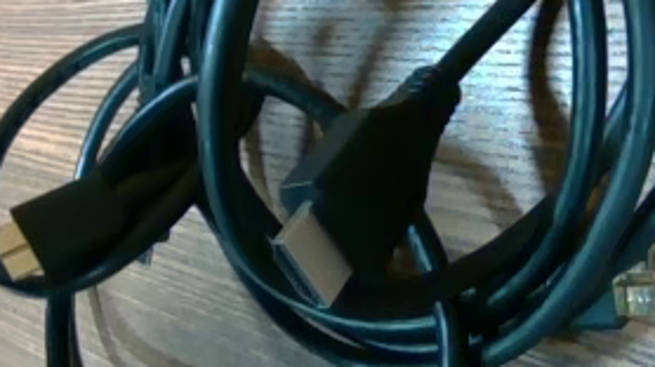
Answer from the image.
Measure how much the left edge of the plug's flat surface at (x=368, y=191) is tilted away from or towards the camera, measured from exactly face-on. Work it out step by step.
Normal (right, down, forward): x=0.71, y=0.00, z=-0.70
Result: 49° towards
